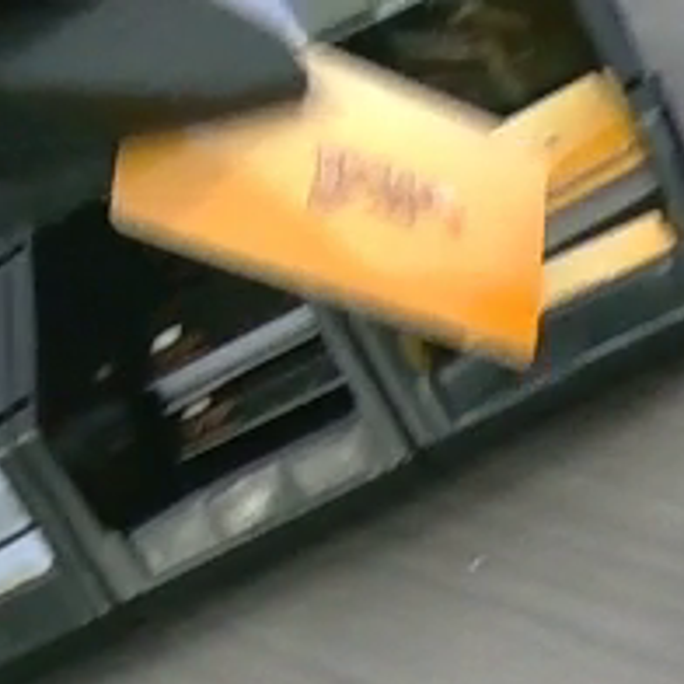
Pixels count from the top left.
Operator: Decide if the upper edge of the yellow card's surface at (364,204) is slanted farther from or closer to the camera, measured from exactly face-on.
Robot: farther from the camera
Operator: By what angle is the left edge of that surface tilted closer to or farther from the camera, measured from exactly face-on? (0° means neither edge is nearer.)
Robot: 19° closer to the camera
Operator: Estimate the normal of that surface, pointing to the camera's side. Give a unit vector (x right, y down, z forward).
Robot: [0.28, -0.37, -0.89]
